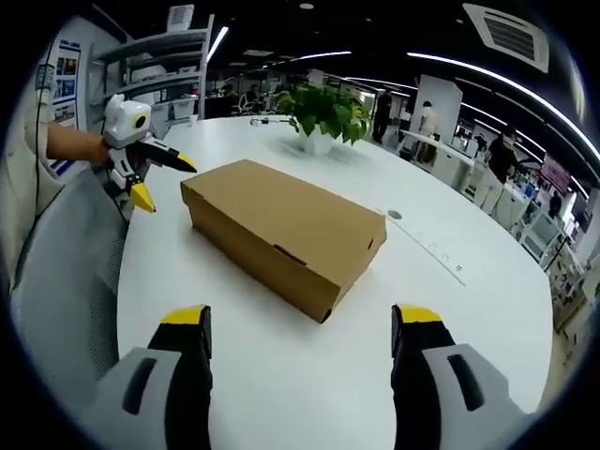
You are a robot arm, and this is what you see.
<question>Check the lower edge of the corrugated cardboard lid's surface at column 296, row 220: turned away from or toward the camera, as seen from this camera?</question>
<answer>toward the camera</answer>
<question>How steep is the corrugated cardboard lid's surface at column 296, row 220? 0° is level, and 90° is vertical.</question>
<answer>0 deg</answer>
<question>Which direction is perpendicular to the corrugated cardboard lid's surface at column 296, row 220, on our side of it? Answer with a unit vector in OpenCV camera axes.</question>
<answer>(0.12, -0.78, -0.61)</answer>
